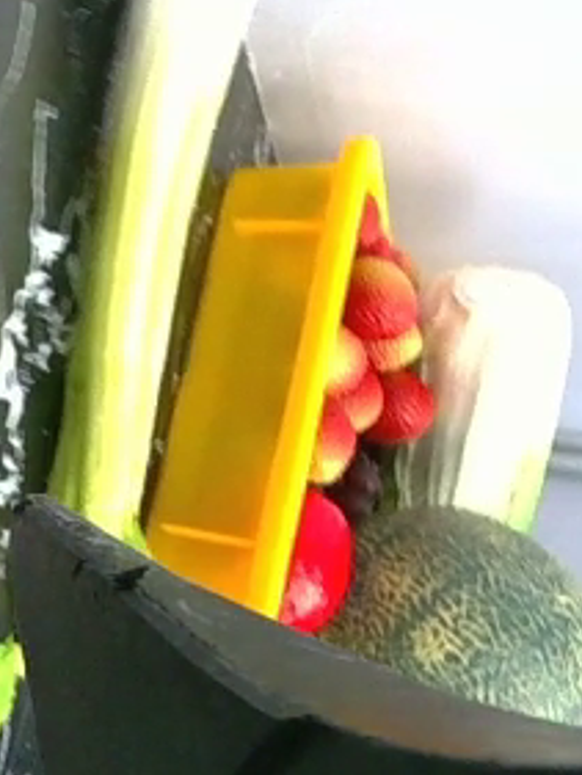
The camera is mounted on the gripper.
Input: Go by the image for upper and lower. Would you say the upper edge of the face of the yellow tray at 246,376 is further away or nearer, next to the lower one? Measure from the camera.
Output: Further away
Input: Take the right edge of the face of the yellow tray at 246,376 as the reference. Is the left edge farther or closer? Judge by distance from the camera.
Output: Farther
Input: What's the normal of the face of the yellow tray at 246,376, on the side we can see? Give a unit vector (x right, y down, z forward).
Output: (-0.34, -0.36, -0.87)
